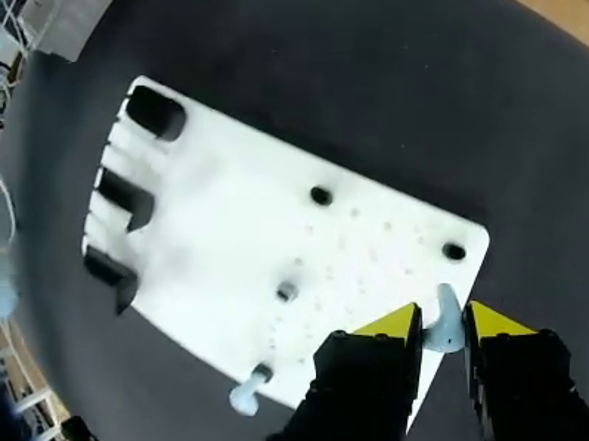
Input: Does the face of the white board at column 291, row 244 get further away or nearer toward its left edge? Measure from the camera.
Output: Further away
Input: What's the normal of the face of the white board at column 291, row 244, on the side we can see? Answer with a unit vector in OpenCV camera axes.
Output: [-0.28, 0.00, -0.96]
